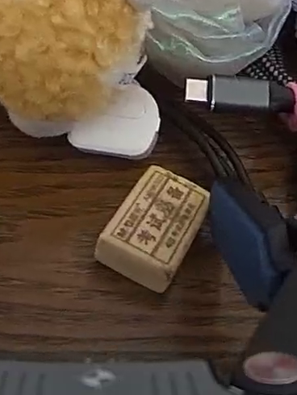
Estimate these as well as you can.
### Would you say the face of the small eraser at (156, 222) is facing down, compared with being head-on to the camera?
no

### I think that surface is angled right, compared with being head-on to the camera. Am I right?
yes

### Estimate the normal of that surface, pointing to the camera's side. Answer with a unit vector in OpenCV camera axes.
[0.16, -0.53, -0.83]

